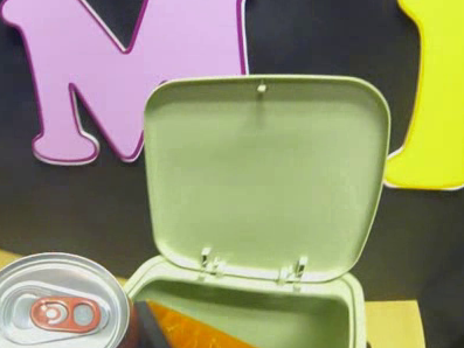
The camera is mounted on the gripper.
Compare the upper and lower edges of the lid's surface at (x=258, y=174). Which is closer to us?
the upper edge

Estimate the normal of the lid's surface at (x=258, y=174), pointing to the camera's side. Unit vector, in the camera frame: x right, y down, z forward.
[-0.17, 0.40, -0.90]

